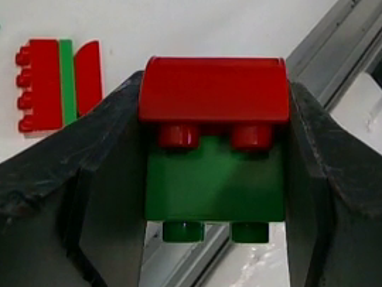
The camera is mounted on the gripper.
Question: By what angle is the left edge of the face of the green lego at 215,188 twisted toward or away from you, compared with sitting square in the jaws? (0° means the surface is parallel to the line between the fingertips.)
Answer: Away from me by 3°.

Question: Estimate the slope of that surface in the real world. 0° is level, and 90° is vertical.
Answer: 35°.

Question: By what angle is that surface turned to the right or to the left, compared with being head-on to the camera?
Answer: To the left by 5°.

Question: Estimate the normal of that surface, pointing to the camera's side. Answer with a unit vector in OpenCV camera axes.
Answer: [-0.13, 0.01, -0.99]

